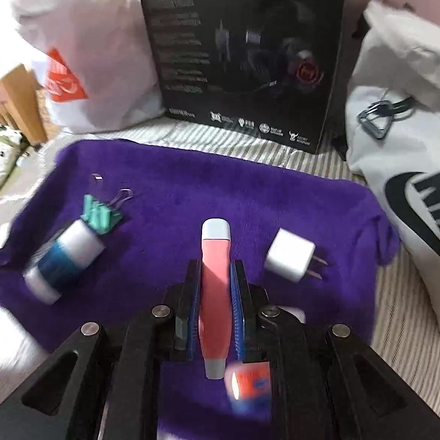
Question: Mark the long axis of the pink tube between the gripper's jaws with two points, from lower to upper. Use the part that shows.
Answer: (214,379) and (217,219)

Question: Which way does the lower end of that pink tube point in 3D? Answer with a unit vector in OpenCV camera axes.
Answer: (-0.01, 0.88, -0.47)

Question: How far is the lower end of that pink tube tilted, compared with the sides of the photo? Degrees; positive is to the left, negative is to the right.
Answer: 1

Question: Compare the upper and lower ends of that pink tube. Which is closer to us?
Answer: The lower end.

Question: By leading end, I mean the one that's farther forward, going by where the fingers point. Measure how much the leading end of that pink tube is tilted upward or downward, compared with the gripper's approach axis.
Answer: Upward by 44°.

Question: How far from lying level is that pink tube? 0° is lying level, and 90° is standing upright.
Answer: 4°.

